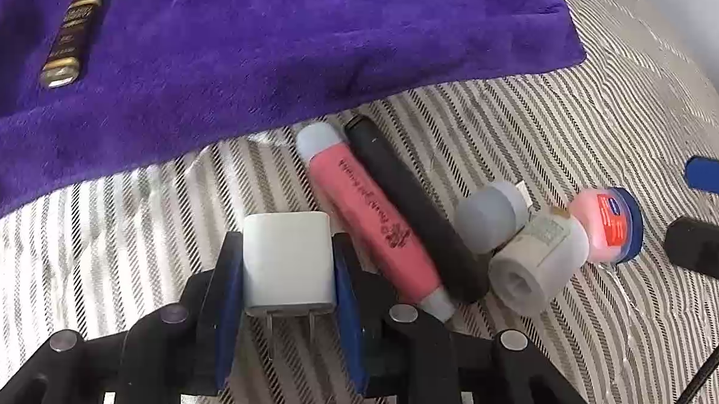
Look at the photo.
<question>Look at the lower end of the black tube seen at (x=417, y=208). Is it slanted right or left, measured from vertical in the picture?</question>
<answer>right</answer>
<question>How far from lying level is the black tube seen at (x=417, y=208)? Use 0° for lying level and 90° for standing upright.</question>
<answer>2 deg</answer>
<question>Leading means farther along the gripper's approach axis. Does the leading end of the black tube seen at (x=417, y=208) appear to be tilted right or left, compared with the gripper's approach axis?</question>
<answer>left</answer>
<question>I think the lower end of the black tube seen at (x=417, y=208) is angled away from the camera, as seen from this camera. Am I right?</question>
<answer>nope</answer>
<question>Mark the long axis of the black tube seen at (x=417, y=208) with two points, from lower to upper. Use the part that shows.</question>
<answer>(x=480, y=299) and (x=350, y=120)</answer>
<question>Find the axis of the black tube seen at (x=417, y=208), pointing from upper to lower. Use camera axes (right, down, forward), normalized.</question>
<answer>[0.56, 0.79, -0.24]</answer>
